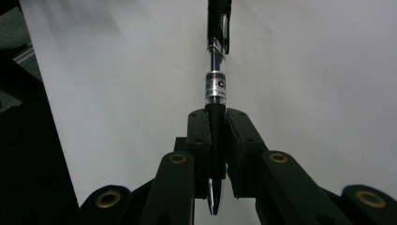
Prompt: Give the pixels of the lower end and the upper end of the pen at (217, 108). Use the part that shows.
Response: (217, 214) and (217, 0)

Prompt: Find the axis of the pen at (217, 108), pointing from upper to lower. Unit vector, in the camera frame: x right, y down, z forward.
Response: (-0.02, 0.97, -0.25)

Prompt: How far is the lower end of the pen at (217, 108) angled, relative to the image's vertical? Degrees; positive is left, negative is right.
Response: 0

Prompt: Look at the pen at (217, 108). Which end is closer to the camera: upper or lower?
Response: Lower.

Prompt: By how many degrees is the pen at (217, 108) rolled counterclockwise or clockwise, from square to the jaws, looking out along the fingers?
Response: 1° clockwise.

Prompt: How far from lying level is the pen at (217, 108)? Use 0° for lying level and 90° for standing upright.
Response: 4°.

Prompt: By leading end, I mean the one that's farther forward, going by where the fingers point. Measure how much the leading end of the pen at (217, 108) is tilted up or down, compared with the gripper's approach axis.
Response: 58° up.

